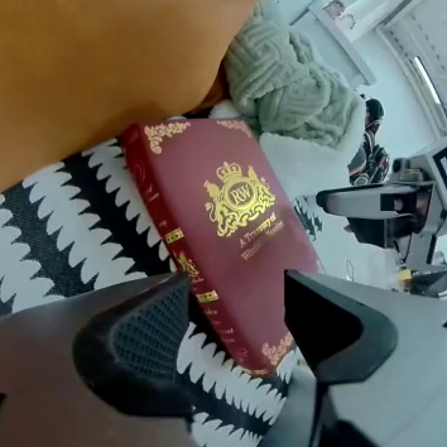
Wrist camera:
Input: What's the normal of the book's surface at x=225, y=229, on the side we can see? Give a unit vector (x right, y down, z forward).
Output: (0.53, -0.19, -0.83)
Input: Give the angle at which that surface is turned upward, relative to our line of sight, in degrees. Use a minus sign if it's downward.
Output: 11
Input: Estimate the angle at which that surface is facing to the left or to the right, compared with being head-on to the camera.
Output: right by 33°
